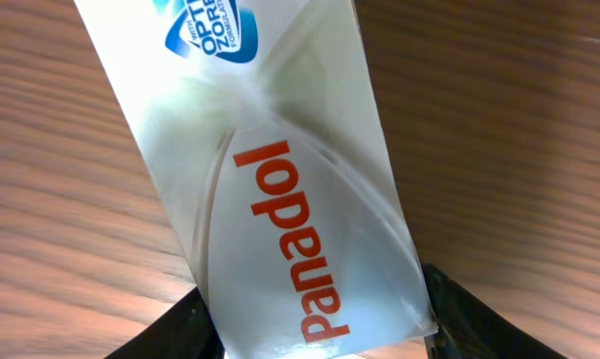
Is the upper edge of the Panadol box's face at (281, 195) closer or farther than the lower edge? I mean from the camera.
closer
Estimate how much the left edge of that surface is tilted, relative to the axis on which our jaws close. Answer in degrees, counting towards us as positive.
2
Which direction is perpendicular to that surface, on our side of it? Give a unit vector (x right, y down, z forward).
[-0.01, 0.18, -0.98]
